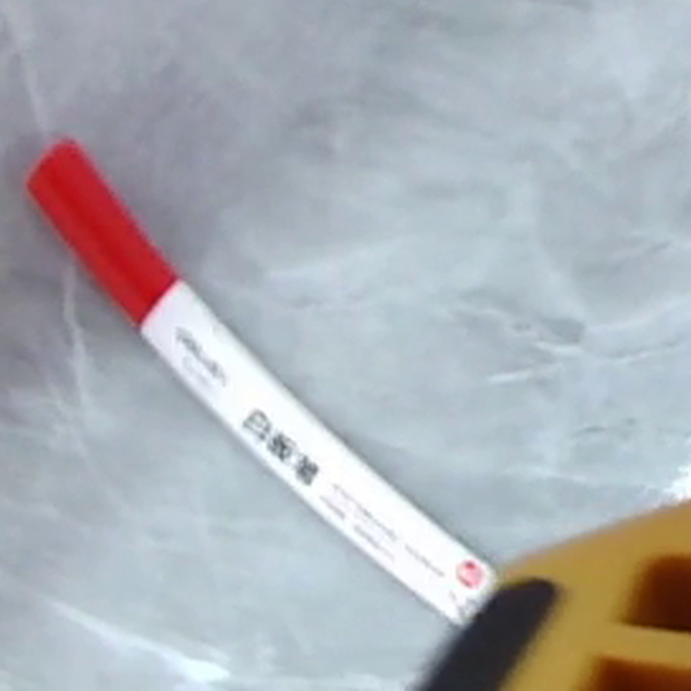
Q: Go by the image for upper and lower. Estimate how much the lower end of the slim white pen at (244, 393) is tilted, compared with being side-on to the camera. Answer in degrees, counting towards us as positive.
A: -3
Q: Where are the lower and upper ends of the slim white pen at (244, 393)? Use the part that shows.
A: (476, 608) and (51, 145)
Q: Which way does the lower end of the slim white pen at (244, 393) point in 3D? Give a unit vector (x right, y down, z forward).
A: (0.70, 0.71, 0.08)
